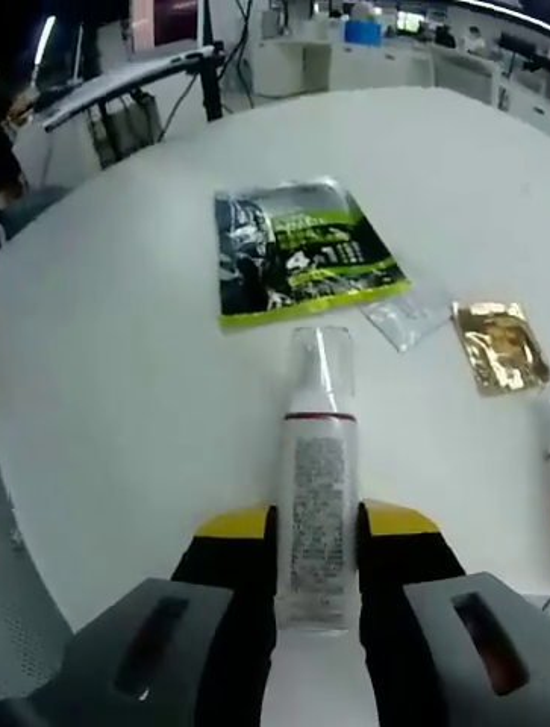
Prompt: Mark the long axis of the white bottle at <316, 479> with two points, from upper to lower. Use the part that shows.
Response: <319, 327> and <314, 629>

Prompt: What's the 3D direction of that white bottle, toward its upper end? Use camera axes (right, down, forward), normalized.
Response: [0.09, -0.84, 0.54]

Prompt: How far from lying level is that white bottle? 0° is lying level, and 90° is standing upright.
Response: 4 degrees.

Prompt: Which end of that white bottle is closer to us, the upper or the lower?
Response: Lower.

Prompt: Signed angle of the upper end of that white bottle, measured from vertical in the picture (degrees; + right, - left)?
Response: 1

